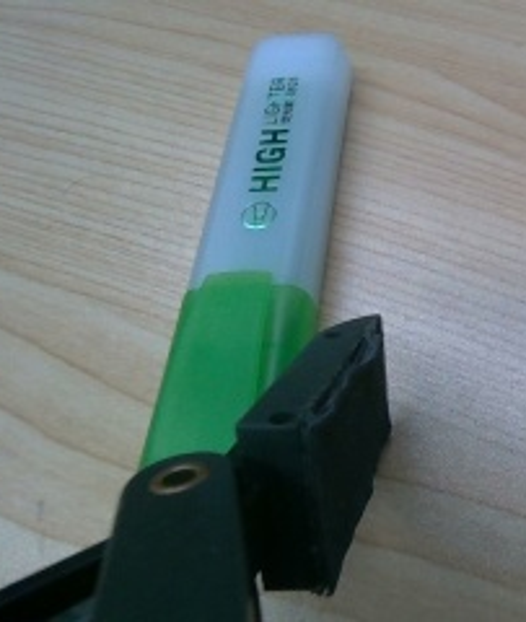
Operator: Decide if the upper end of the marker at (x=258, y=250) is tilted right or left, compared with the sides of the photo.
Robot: Right.
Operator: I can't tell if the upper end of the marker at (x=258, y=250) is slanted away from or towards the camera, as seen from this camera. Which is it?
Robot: Away.
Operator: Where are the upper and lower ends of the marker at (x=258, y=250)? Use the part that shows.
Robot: (x=314, y=29) and (x=204, y=472)
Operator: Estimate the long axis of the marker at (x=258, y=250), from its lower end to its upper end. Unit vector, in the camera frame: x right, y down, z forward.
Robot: [0.18, -0.85, 0.50]
